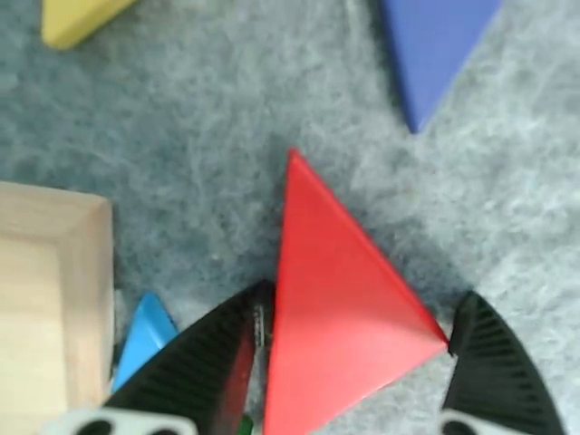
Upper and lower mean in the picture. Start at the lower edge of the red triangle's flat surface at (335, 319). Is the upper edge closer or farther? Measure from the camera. Closer.
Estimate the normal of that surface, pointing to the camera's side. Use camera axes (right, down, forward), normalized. x=-0.04, y=0.31, z=-0.95
